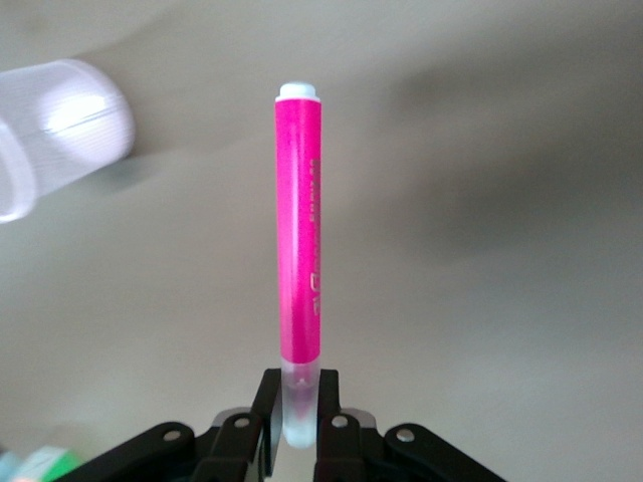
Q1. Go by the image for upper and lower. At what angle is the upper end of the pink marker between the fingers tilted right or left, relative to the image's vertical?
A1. Left by 1°.

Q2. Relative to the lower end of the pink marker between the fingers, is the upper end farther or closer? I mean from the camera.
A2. Closer.

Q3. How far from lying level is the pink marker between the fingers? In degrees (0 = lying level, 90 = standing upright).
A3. 19°.

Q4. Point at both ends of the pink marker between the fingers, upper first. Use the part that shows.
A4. (297,83) and (302,447)

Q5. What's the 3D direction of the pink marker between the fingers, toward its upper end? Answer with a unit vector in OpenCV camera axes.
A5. (0.00, -0.97, -0.23)

